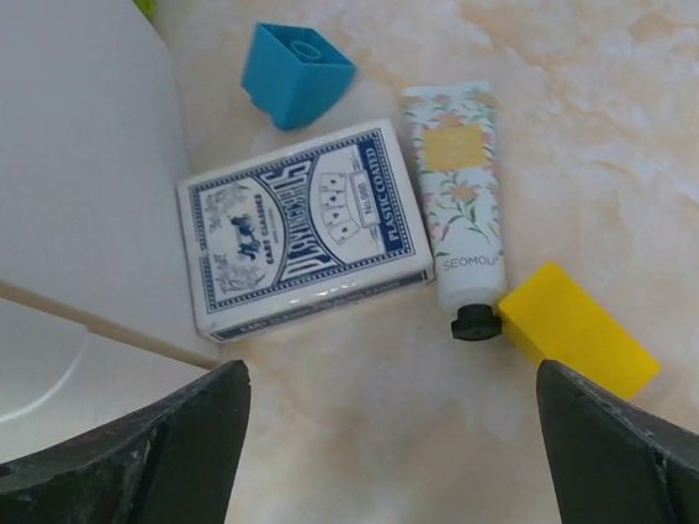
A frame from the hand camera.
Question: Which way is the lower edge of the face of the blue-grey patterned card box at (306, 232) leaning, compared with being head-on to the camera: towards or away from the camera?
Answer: towards

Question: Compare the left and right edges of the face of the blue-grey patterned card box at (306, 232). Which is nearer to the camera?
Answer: right

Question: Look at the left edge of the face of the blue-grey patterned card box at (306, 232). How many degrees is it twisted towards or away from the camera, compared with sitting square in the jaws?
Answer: 7 degrees away

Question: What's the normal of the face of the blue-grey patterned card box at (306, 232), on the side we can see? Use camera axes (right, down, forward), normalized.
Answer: [-0.22, -0.32, -0.92]

